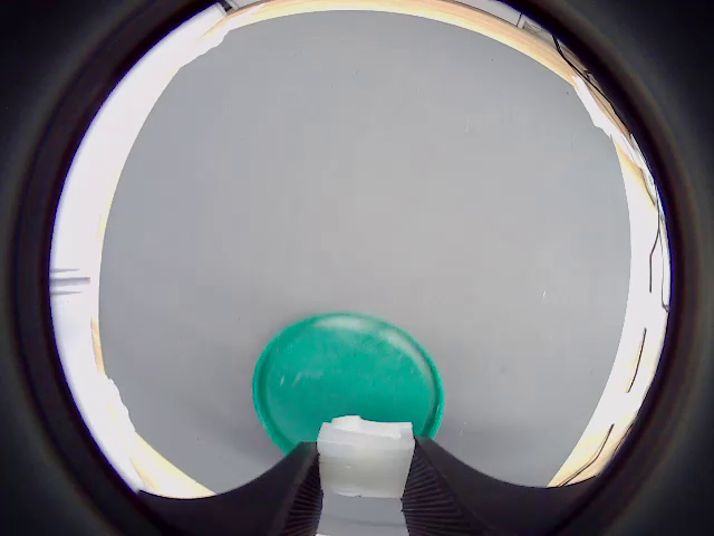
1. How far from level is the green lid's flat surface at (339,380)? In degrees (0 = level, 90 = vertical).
1°
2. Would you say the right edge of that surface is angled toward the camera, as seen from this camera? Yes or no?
Yes
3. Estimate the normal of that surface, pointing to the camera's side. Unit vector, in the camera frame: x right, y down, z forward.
x=-0.10, y=-0.02, z=-1.00
